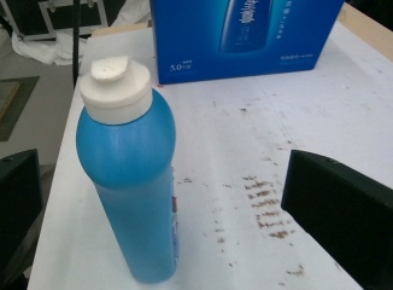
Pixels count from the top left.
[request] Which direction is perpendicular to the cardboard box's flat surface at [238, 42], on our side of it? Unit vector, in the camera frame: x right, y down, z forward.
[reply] [0.16, 0.74, -0.65]
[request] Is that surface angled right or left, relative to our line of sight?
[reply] right
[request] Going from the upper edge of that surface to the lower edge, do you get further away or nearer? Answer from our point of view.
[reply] further away
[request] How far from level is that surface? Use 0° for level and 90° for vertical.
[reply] 89°
